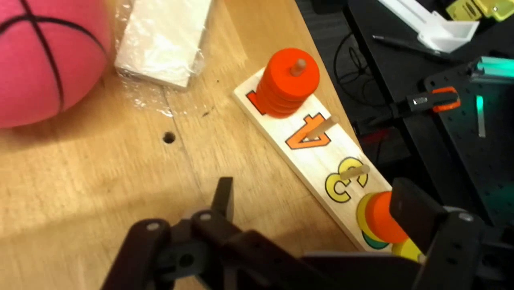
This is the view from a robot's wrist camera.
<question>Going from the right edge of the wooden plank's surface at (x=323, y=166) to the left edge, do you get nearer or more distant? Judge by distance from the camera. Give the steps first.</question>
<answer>Normal (right, down, forward): (0.20, -0.22, -0.95)
Result: Nearer</answer>
